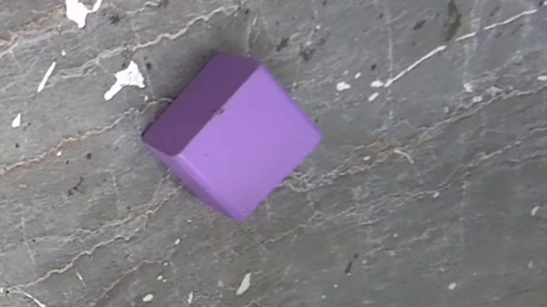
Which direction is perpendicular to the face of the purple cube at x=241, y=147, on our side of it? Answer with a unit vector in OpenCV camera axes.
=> [0.65, 0.33, -0.69]
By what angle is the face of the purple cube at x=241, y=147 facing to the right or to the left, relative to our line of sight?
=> 41° to the right.
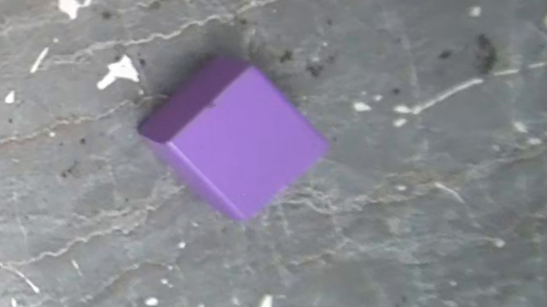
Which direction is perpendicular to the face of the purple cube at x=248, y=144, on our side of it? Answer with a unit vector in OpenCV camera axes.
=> [0.55, 0.24, -0.80]
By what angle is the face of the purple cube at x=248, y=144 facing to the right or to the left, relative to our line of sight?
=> 33° to the right.
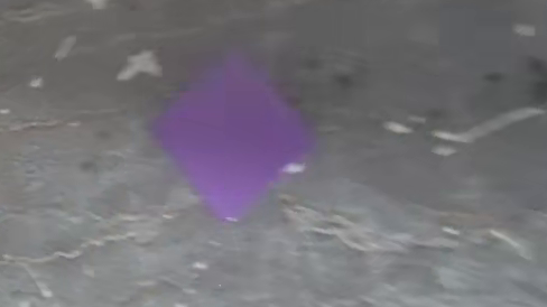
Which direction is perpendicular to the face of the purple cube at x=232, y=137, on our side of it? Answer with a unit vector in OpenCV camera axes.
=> [-0.01, -0.04, -1.00]
